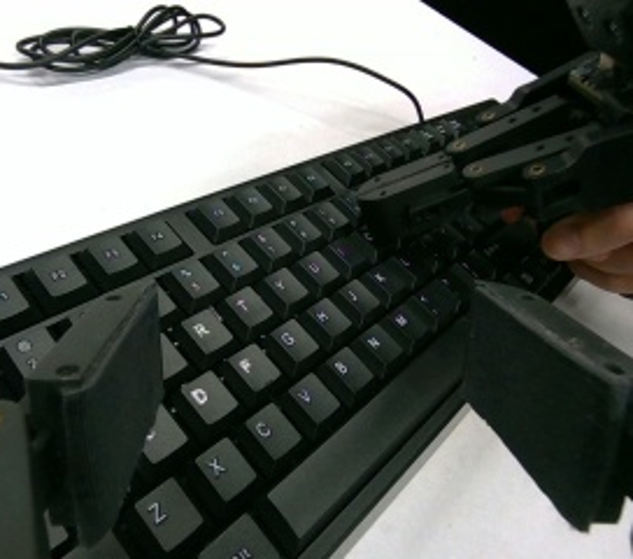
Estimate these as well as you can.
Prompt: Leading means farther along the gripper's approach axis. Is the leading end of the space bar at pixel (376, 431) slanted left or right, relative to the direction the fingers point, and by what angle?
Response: Right by 44 degrees

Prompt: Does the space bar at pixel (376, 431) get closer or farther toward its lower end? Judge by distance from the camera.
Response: Closer

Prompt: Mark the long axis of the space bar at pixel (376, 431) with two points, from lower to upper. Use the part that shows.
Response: (272, 535) and (475, 330)

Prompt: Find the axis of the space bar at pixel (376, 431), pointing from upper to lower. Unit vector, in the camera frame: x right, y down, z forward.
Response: (-0.63, 0.38, -0.68)

